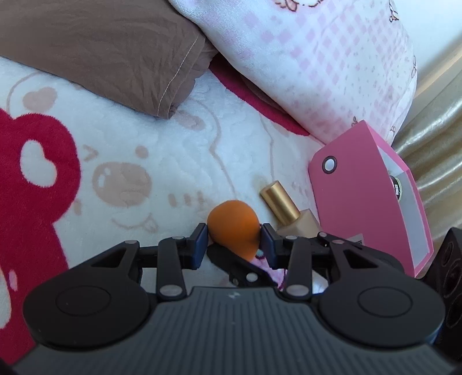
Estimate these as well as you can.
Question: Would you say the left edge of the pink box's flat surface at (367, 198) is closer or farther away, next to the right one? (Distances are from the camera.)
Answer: farther away

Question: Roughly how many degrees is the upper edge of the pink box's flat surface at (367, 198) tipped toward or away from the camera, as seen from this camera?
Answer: 8° away

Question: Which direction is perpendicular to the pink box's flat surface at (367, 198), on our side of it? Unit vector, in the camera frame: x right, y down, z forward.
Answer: x=-0.85, y=-0.18, z=-0.50

